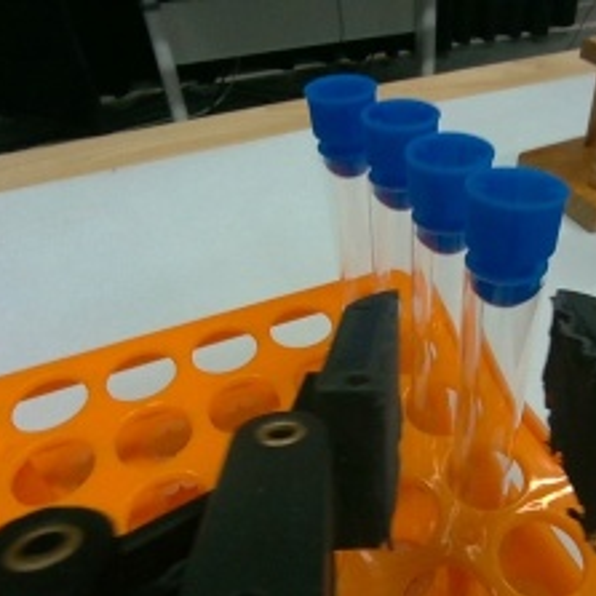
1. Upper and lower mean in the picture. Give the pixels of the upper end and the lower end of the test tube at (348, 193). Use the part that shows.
(334, 75) and (360, 301)
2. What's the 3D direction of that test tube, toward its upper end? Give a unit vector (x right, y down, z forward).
x=-0.15, y=-0.72, z=-0.68
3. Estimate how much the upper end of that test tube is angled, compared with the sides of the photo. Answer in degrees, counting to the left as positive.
6
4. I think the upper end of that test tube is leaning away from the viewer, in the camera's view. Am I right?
No.
